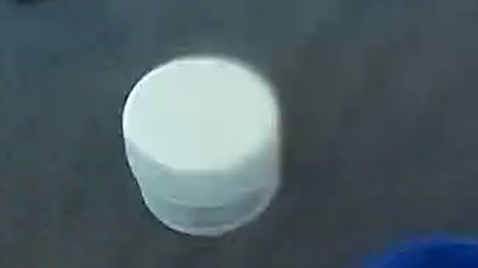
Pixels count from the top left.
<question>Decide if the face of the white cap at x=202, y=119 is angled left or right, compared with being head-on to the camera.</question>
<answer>left</answer>
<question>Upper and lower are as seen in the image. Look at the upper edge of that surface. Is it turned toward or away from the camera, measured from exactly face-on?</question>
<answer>away</answer>
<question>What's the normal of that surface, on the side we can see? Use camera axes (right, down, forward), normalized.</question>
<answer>(-0.13, -0.57, -0.81)</answer>
